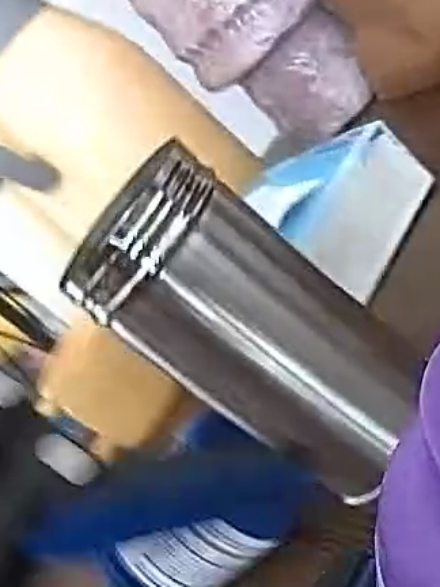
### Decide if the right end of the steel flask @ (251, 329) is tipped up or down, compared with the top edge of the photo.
Down.

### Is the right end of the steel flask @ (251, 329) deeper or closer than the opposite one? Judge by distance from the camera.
Deeper.

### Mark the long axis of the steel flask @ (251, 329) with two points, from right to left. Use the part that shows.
(405, 448) and (104, 204)

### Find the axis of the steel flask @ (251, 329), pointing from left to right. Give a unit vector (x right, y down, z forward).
(0.75, 0.60, 0.26)

